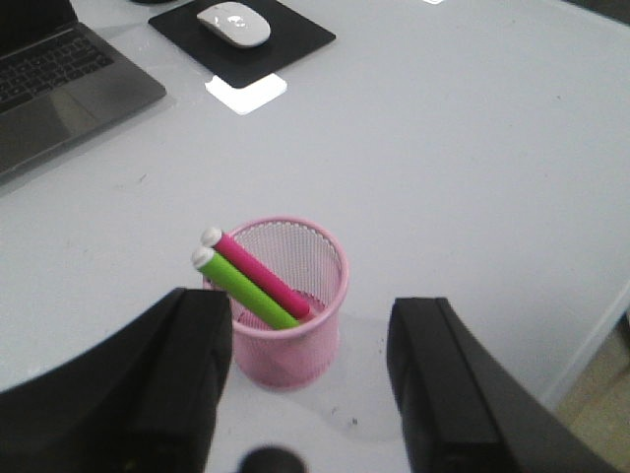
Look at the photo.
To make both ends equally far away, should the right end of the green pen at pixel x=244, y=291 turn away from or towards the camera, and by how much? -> turn it towards the camera by 31°
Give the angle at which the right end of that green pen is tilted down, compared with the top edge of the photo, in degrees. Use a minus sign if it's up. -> 39
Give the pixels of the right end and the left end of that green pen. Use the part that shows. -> x=294, y=331 and x=195, y=252
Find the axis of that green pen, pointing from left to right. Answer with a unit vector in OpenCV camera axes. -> x=0.60, y=0.60, z=0.53
